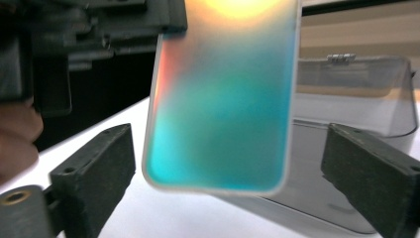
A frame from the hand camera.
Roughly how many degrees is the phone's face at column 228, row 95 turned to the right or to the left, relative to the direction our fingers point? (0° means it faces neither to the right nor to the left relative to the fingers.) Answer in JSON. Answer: {"direction": "left", "degrees": 2}
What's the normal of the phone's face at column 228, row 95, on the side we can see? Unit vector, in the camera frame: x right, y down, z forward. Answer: x=-0.03, y=-0.04, z=-1.00
